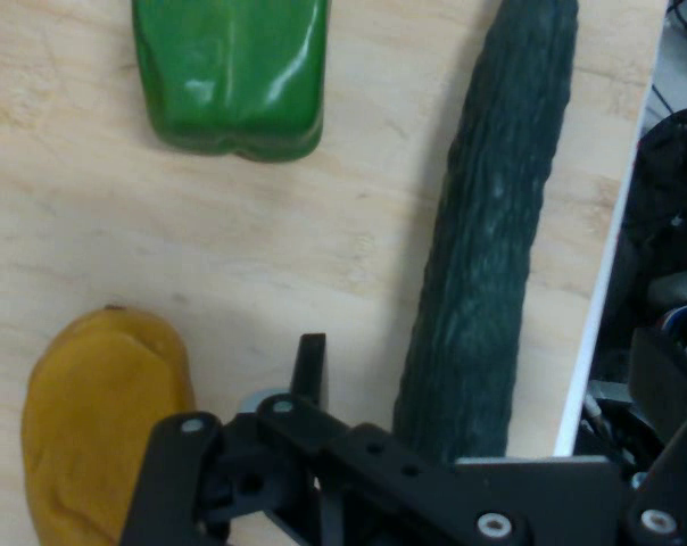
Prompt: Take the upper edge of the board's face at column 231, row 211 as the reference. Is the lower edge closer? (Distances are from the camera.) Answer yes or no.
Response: Yes.

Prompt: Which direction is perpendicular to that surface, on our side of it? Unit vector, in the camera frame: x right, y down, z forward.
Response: (0.06, -0.12, -0.99)

